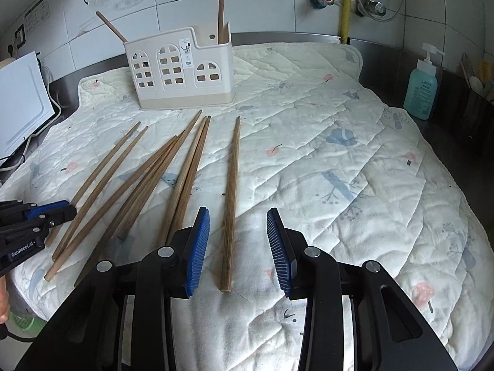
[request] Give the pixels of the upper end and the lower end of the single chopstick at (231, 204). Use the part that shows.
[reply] (237, 116) and (224, 291)
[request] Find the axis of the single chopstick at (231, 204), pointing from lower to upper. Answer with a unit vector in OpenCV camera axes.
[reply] (0.00, -0.72, 0.70)
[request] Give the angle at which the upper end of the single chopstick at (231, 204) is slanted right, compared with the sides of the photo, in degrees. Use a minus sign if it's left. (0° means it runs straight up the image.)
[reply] 4
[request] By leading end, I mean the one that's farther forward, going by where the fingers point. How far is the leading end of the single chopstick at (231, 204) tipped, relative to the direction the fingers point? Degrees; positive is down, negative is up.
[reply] -24
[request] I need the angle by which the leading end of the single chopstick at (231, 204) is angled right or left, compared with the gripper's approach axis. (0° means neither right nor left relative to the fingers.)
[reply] Right by 3 degrees.
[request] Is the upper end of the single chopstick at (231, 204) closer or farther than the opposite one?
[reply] Farther.
